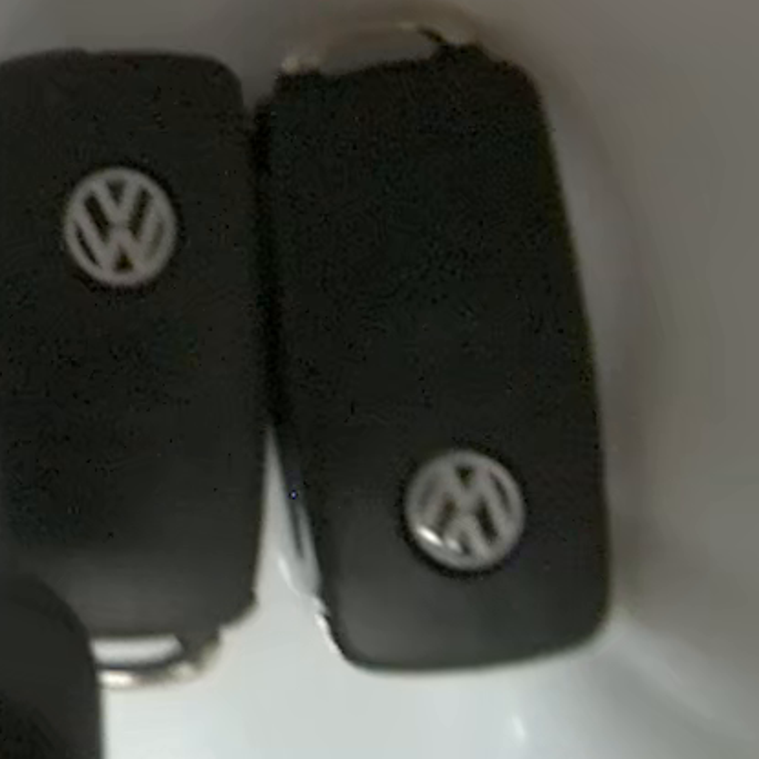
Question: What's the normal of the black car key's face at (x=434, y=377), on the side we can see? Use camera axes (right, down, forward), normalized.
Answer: (0.24, 0.17, -0.96)

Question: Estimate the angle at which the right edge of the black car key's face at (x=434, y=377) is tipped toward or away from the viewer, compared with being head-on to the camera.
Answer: away from the viewer by 16 degrees

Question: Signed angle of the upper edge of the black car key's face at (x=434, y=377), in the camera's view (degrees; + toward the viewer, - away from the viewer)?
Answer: 10

